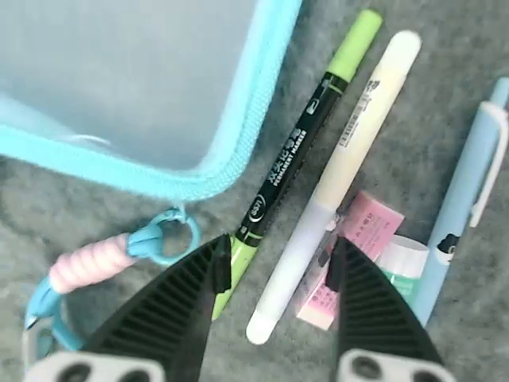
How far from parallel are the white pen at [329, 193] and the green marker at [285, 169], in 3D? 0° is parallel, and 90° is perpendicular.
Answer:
4 degrees
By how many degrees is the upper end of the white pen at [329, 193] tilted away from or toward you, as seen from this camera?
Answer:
7 degrees toward me
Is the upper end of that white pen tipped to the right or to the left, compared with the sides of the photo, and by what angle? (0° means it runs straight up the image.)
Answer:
27 degrees to the right
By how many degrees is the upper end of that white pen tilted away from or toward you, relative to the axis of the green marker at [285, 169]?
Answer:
3 degrees toward me
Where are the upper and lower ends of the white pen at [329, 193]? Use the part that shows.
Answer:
[412, 31] and [253, 343]
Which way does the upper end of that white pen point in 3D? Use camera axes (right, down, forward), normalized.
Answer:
(0.42, -0.89, -0.19)
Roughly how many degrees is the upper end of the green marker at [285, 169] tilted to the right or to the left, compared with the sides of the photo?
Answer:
28 degrees to the right
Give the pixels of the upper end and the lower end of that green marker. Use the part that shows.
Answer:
[370, 9] and [208, 317]
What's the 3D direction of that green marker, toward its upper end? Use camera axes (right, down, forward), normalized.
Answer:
(0.46, -0.88, -0.13)
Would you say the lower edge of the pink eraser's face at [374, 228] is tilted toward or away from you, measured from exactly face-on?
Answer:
away from me
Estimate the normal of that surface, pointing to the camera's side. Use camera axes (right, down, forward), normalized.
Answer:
(-0.06, 0.19, -0.98)
